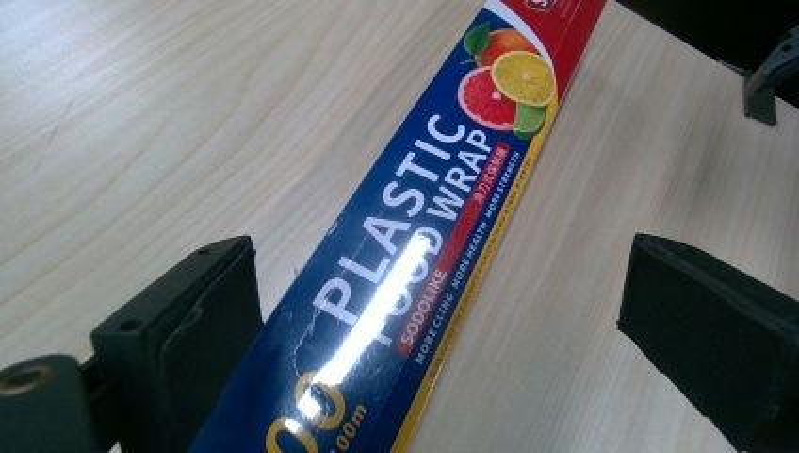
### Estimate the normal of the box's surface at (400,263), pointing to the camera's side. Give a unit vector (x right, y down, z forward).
[0.15, -0.44, -0.88]

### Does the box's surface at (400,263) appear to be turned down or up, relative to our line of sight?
Up

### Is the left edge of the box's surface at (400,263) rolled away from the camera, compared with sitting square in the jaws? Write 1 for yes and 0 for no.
0

